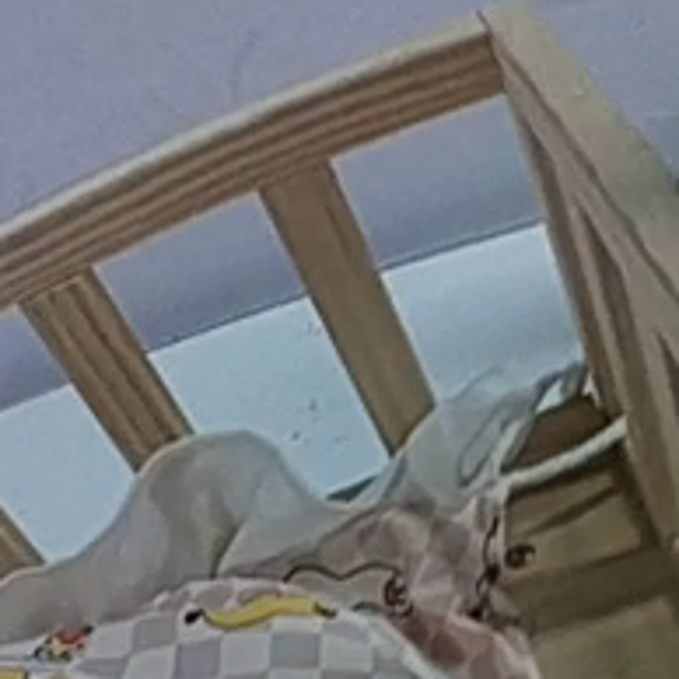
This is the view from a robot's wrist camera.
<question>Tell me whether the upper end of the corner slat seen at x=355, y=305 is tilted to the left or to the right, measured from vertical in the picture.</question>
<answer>Left</answer>
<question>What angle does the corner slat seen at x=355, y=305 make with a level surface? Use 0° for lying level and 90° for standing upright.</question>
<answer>88°</answer>
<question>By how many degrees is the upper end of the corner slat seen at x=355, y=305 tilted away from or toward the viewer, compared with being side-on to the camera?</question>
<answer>33° toward</answer>
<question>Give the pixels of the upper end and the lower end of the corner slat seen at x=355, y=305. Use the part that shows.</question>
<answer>x=292, y=173 and x=417, y=436</answer>
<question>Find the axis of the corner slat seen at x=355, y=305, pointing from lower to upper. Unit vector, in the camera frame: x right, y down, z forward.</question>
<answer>[-0.37, -0.75, -0.55]</answer>
